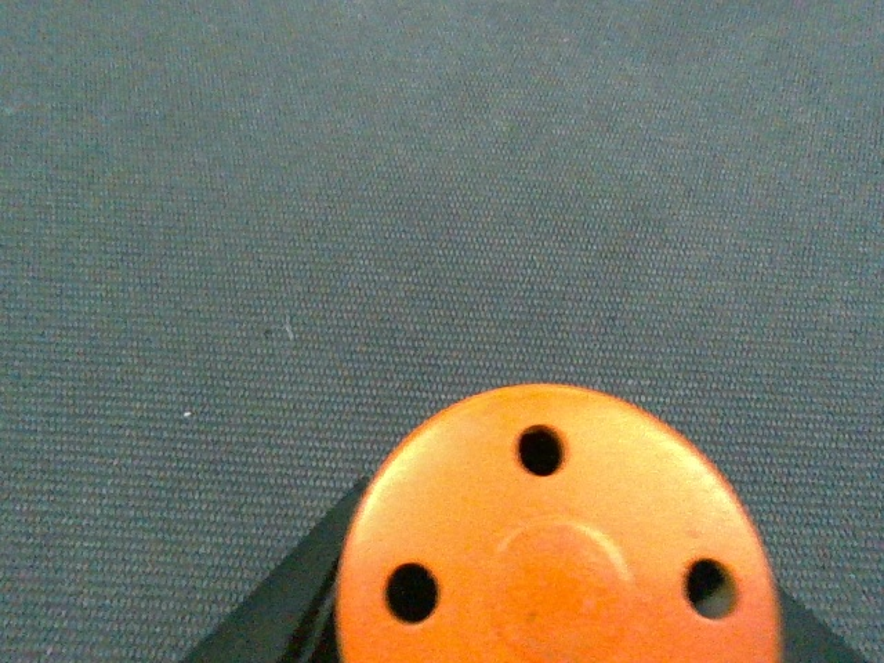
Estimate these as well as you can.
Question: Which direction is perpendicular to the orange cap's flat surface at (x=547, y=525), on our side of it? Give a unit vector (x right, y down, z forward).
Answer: (-0.03, -0.37, -0.93)

